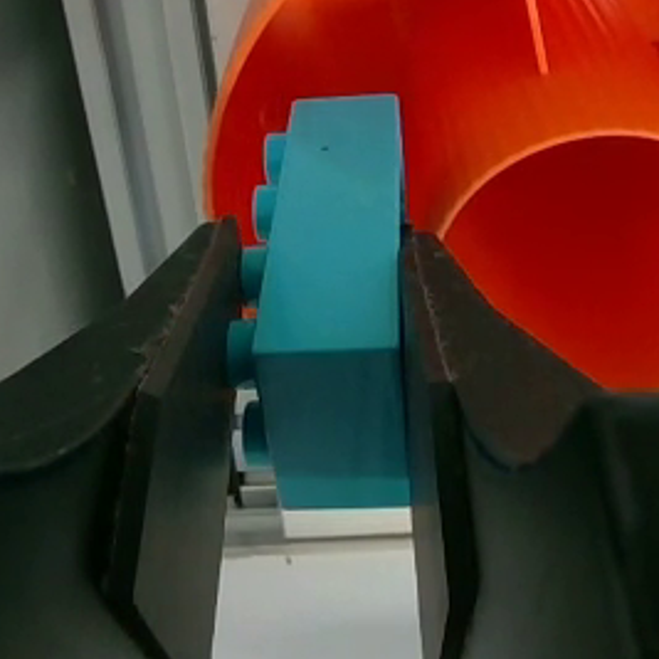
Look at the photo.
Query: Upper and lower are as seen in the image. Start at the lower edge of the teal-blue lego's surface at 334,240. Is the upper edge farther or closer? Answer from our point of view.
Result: farther
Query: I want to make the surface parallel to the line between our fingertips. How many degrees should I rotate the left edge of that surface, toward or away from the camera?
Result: turn it toward the camera by 3°
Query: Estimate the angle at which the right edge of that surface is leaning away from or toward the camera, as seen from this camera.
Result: toward by 7°
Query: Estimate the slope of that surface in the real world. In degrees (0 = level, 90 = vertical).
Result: 85°
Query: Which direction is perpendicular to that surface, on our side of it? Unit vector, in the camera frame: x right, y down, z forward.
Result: [-0.08, -0.74, -0.67]
